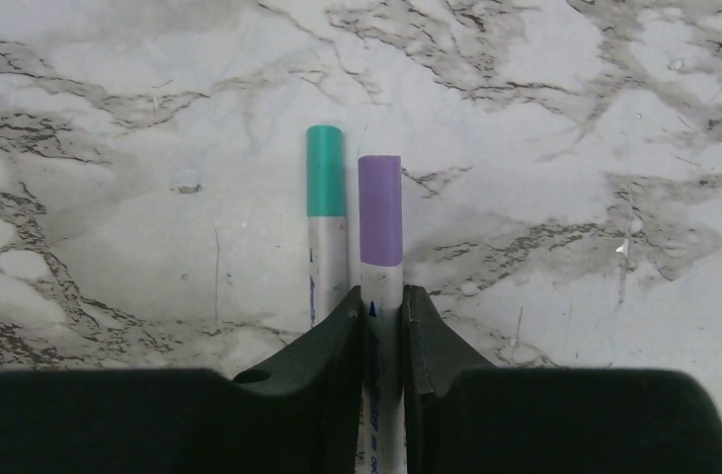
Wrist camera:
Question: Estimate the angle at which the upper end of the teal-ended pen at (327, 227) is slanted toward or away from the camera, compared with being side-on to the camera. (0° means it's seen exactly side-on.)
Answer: 0 deg

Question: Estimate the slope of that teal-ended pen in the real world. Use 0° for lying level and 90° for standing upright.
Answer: 1 deg

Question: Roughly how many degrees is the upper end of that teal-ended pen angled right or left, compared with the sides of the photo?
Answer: 1 deg left

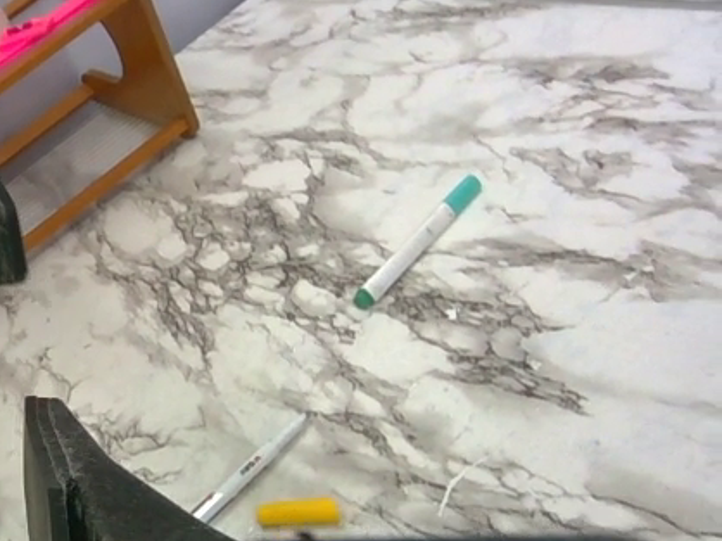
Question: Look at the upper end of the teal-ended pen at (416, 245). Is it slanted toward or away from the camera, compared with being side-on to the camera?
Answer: away from the camera

